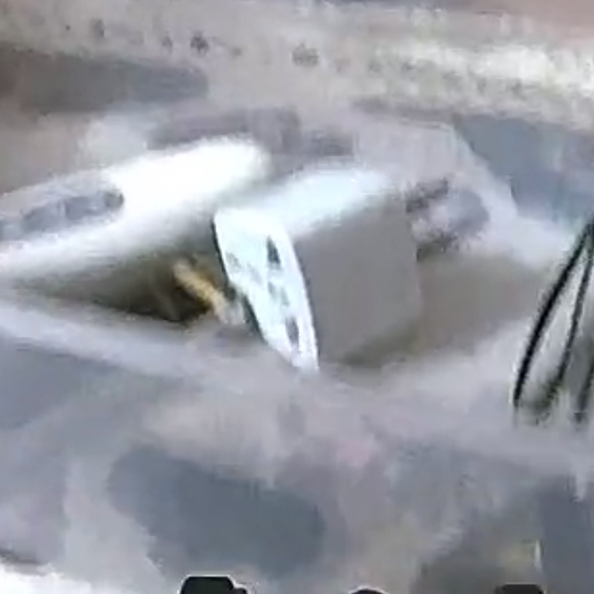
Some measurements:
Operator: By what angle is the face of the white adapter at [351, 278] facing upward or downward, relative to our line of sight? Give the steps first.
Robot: Normal (right, down, forward): [0.52, 0.33, -0.79]
Result: 23 deg down.
